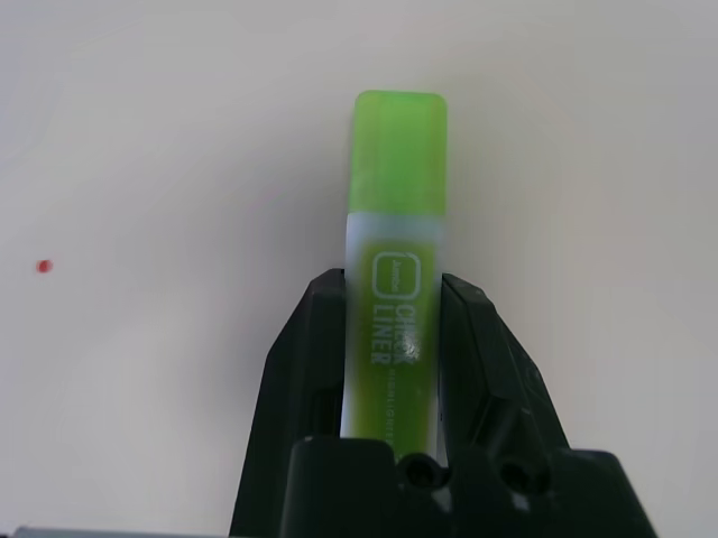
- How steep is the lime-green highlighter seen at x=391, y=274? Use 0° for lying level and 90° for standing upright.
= 2°
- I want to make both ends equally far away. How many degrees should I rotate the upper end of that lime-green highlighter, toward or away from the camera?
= turn it 3° toward the camera
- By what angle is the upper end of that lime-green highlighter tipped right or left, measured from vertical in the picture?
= 1° right
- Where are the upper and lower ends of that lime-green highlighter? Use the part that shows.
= x=393, y=91 and x=389, y=458
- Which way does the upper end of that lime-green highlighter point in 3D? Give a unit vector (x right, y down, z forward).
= [0.01, -1.00, 0.06]
